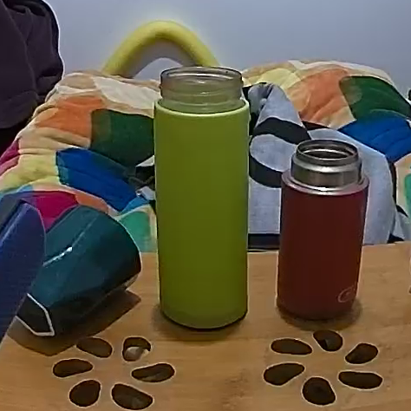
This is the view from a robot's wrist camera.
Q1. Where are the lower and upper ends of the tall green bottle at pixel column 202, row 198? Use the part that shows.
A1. column 206, row 329 and column 200, row 67

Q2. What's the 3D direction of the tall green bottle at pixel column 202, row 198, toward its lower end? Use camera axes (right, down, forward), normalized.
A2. x=0.01, y=0.91, z=0.42

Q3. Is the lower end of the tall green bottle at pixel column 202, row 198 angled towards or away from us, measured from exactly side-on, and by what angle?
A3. Away by 26°

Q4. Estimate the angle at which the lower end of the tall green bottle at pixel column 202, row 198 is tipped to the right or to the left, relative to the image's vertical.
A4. Right by 1°

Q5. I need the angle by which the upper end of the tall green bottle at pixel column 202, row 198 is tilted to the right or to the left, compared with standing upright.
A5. Left by 1°

